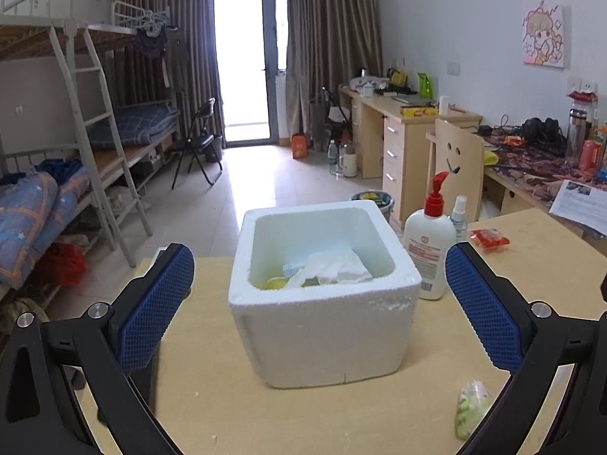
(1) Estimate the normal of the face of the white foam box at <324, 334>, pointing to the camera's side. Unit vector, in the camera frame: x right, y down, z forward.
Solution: [0.08, 0.52, -0.85]
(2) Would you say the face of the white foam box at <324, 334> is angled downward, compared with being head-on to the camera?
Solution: Yes
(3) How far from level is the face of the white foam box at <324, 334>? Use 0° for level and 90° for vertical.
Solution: 90°
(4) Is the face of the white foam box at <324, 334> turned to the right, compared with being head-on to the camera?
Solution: Yes
